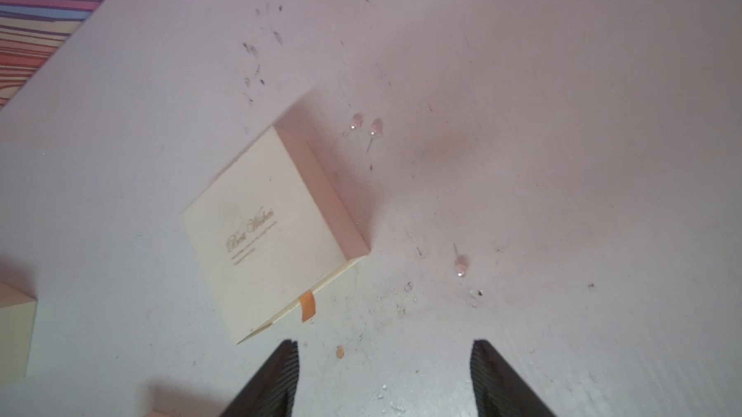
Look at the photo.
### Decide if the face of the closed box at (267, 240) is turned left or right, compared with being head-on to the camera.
Left.

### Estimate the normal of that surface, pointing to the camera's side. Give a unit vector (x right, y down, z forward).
x=-0.36, y=-0.04, z=-0.93

